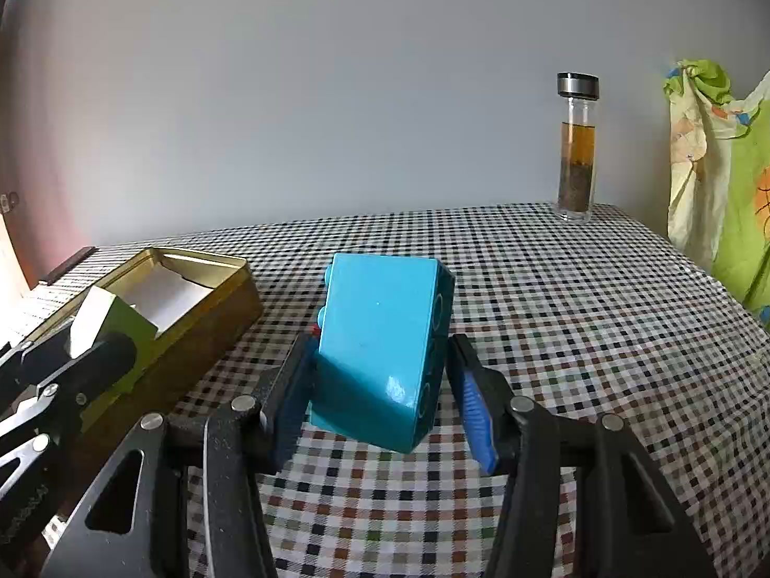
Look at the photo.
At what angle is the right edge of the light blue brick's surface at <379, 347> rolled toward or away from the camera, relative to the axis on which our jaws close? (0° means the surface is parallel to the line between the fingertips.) Toward by 21°.
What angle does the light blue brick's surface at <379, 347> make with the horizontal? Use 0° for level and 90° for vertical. 51°.
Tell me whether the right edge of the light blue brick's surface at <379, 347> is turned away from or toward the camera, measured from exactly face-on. Toward.
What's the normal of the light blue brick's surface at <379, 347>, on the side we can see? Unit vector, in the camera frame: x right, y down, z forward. x=-0.35, y=-0.11, z=-0.93
